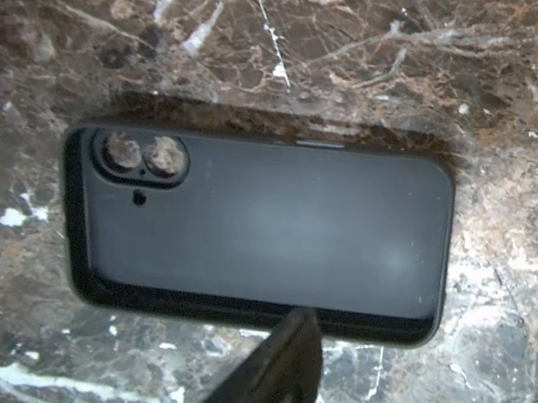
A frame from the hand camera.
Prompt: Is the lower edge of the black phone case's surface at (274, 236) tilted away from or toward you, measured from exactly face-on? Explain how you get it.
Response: Normal (right, down, forward): (-0.46, 0.34, -0.82)
Result: away from me

